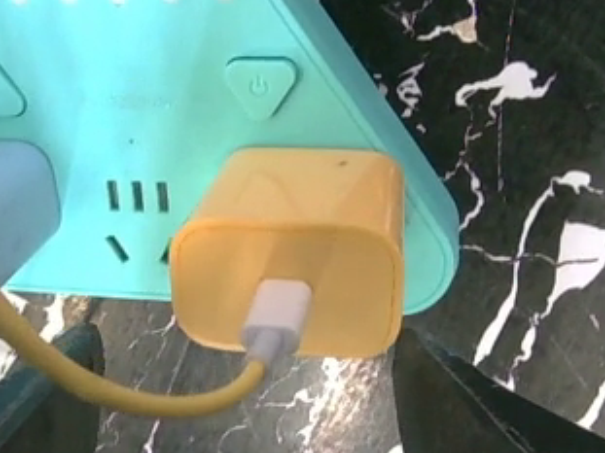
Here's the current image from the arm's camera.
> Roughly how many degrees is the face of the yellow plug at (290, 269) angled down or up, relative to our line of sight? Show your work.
Normal (right, down, forward): x=-0.16, y=0.30, z=-0.94
Result: down by 21 degrees
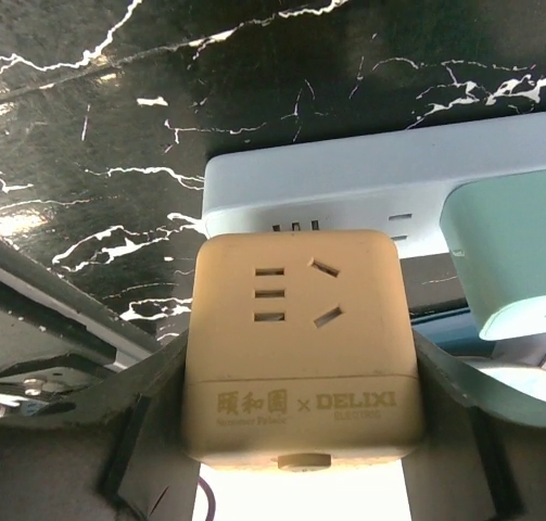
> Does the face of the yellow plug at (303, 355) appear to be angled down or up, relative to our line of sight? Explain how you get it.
Normal (right, down, forward): x=-0.07, y=-0.47, z=-0.88
Result: up
